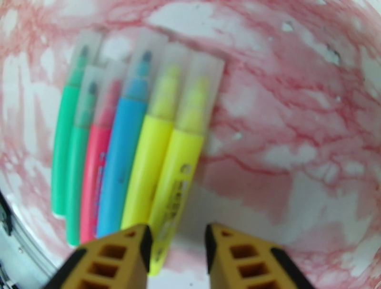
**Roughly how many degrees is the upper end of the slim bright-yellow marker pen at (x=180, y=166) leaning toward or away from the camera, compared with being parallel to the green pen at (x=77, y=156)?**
1 degree away

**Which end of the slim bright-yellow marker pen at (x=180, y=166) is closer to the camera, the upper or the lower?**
upper

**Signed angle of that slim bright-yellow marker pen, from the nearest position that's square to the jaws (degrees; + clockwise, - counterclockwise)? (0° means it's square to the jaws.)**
16

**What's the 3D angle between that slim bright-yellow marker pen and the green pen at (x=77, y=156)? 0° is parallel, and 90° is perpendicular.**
1 degree

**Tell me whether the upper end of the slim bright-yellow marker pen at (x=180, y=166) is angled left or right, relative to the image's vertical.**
right

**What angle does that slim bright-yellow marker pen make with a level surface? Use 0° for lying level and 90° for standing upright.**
4 degrees

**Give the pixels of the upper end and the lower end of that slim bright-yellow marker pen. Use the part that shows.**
(x=209, y=54) and (x=150, y=275)

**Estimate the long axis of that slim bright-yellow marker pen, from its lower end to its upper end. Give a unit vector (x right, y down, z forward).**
x=0.25, y=-0.96, z=-0.11

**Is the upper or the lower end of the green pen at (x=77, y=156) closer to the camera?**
upper

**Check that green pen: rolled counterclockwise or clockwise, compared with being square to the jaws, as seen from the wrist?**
clockwise

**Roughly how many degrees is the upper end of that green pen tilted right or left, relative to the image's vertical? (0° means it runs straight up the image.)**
7 degrees right

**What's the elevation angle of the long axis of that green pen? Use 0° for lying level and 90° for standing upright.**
3 degrees

